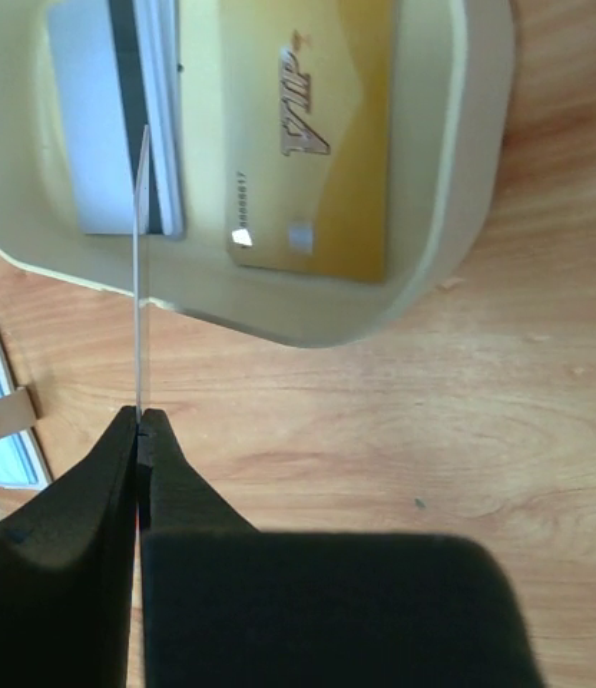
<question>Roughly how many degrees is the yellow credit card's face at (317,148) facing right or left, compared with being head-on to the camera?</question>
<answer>30 degrees left</answer>
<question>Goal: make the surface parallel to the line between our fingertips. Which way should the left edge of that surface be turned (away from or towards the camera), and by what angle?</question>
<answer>Turn it 43 degrees towards the camera</answer>
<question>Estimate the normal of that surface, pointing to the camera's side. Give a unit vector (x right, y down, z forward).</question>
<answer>x=-0.53, y=0.31, z=-0.79</answer>
